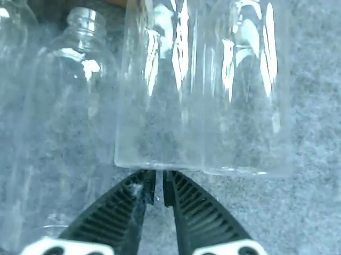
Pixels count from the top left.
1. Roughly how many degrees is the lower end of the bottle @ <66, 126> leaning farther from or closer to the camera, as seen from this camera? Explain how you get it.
Ends: lower <39, 251>; upper <91, 9>
Axis, upper to lower (right, down, forward): [-0.15, 0.98, -0.13]
Result: 5° closer
